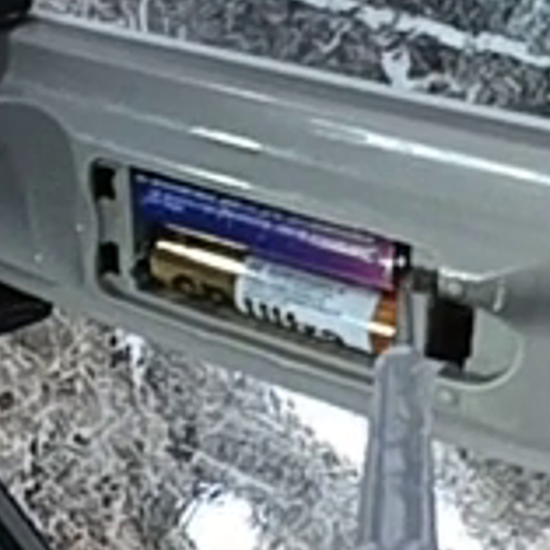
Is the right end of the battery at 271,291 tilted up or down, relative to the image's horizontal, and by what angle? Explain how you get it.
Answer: Ends: right 397,331; left 147,249
Result: 18 degrees down
